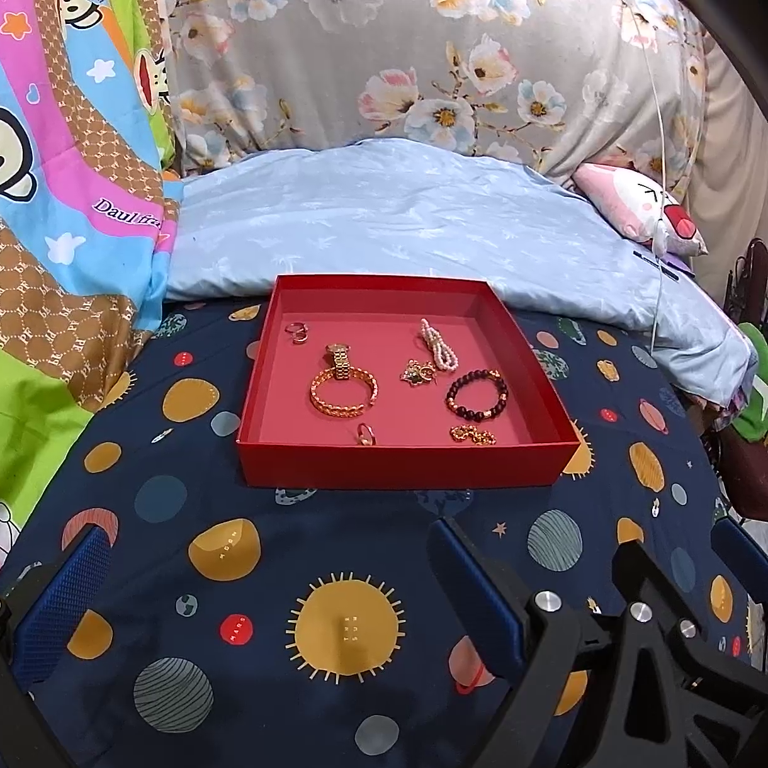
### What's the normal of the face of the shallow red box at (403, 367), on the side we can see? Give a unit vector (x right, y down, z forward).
x=0.10, y=-0.74, z=-0.66

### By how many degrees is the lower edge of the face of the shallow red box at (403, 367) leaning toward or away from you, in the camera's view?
51 degrees toward me.

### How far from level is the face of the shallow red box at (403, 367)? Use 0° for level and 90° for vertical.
0 degrees.

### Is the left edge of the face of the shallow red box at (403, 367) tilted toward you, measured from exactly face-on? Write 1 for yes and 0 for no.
1

